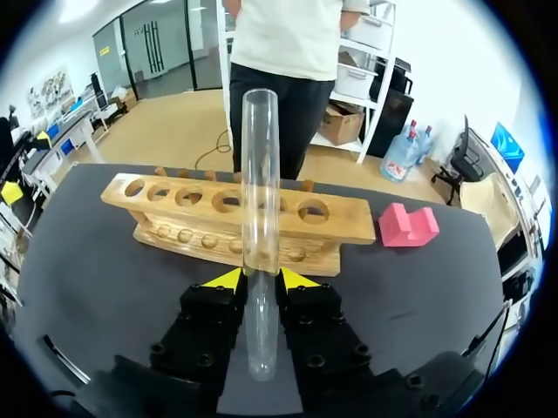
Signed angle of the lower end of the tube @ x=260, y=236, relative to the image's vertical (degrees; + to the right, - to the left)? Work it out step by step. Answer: Ends: lower x=264, y=380; upper x=260, y=89
Result: 1
